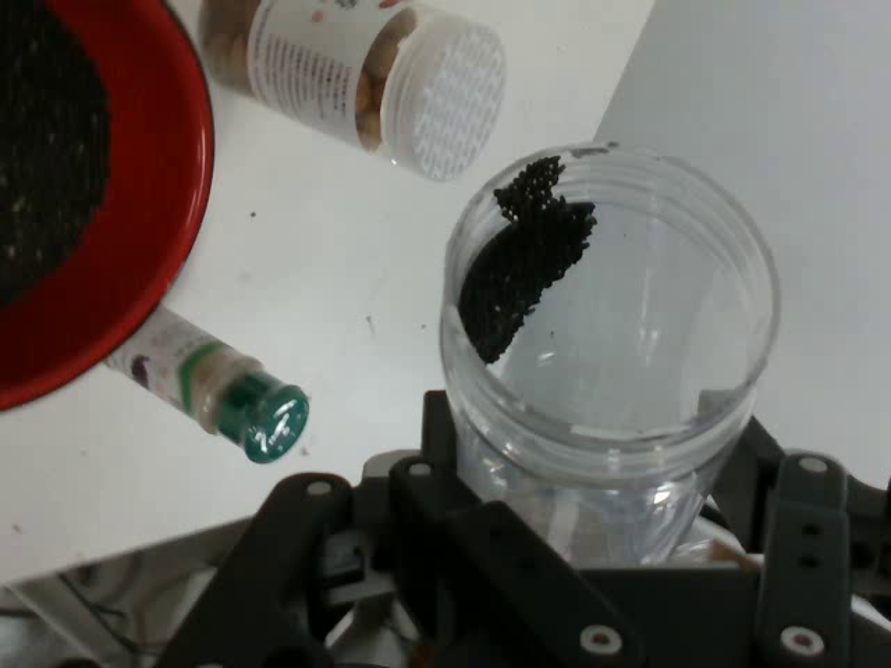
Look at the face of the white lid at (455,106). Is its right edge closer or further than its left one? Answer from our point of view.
further
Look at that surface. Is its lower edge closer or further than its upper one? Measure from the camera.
further
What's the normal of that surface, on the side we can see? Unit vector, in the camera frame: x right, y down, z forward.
(0.80, 0.44, -0.41)
